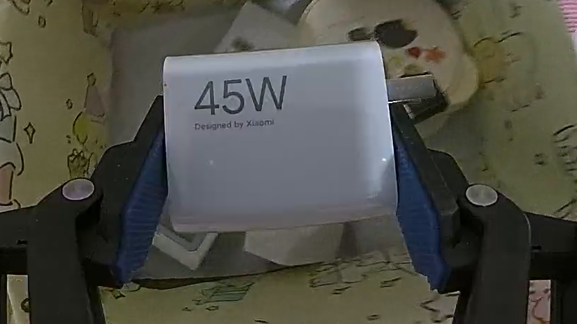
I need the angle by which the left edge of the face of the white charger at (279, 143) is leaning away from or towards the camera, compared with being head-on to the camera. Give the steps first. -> Normal (right, down, forward): (0.03, 0.04, -1.00)
Result: 1 degree towards
